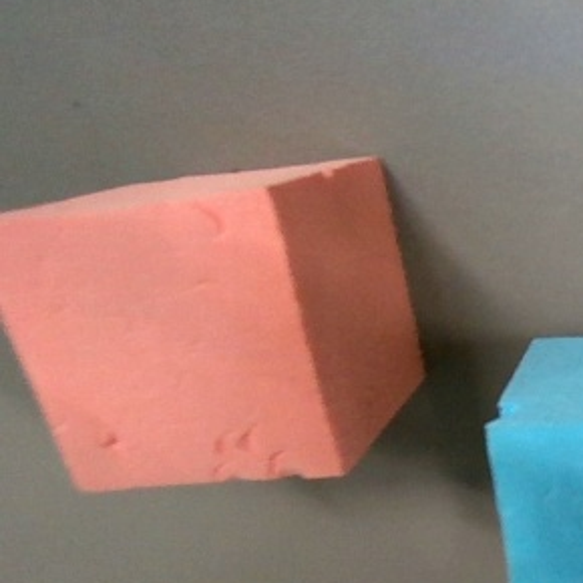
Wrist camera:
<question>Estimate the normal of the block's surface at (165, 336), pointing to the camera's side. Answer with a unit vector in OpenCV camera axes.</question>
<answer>x=-0.41, y=0.27, z=-0.87</answer>
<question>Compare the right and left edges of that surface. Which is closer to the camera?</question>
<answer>the right edge</answer>
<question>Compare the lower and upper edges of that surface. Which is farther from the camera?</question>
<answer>the lower edge</answer>
